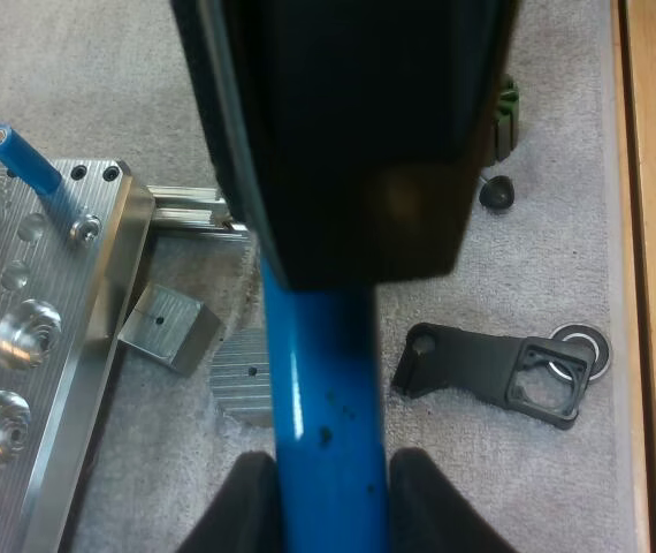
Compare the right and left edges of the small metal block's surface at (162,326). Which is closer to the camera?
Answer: Right
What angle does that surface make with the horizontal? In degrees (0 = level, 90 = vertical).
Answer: 1°
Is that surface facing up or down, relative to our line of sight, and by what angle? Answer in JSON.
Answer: {"direction": "up", "degrees": 20}
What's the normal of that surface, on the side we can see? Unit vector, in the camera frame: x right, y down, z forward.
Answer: (-0.22, -0.37, -0.90)
